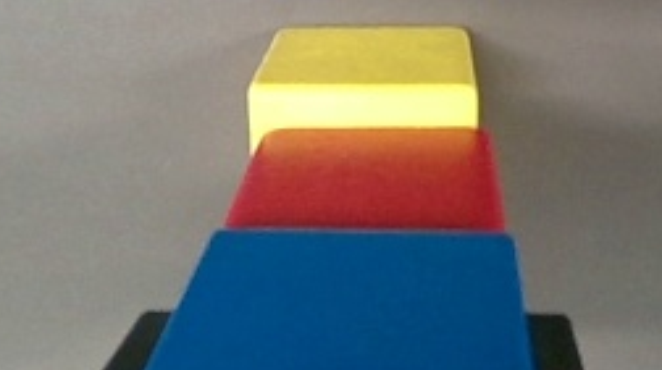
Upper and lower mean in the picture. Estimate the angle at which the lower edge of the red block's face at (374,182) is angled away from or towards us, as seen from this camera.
63° towards us
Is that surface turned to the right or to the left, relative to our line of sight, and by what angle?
1° to the left
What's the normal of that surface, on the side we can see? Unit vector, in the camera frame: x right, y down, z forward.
(-0.03, -0.89, -0.45)
